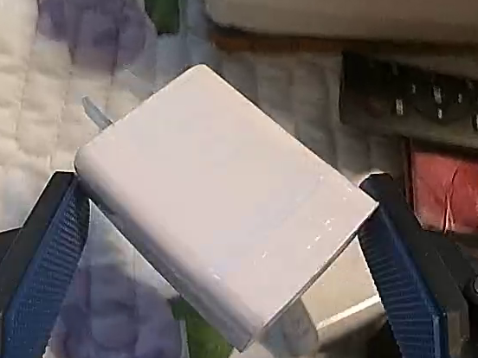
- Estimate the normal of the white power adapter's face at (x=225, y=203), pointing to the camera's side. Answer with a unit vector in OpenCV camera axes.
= x=0.05, y=-0.45, z=-0.89
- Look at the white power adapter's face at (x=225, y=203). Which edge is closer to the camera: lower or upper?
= lower
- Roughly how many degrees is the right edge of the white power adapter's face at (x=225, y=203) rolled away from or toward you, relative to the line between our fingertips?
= 1 deg away
